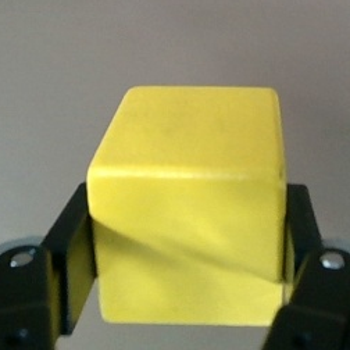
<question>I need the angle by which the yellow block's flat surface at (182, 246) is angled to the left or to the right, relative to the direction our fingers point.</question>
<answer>3° left</answer>
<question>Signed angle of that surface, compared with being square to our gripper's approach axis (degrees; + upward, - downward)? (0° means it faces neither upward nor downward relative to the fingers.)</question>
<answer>-9</answer>
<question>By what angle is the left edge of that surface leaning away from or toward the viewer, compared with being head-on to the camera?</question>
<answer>9° away</answer>
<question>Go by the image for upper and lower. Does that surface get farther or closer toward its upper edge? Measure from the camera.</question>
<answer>closer</answer>
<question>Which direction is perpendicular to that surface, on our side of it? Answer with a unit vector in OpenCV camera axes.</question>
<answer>[-0.14, 0.53, -0.84]</answer>
